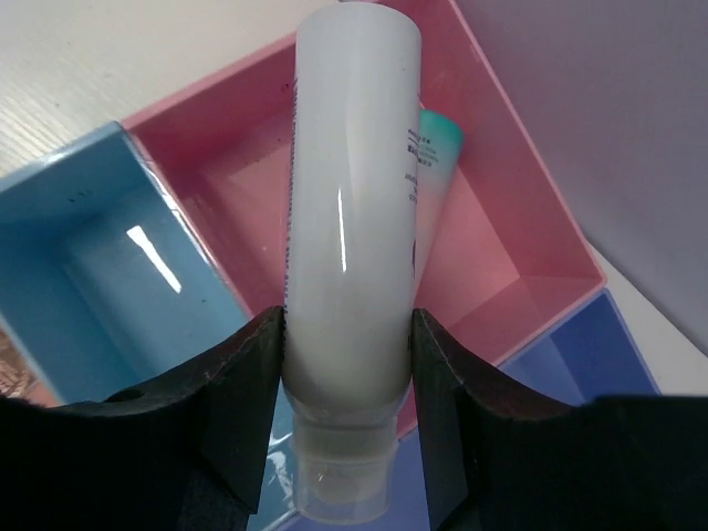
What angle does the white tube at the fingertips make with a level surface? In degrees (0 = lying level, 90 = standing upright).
1°.
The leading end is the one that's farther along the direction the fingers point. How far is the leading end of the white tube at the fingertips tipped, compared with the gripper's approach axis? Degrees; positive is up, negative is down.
40
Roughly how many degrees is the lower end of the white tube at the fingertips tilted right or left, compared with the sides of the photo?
Left by 1°.
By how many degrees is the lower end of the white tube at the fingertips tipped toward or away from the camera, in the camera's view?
0°.
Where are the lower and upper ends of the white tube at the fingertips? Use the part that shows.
<347, 522> and <357, 3>
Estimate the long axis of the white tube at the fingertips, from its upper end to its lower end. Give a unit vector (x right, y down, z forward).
[-0.02, 1.00, 0.01]
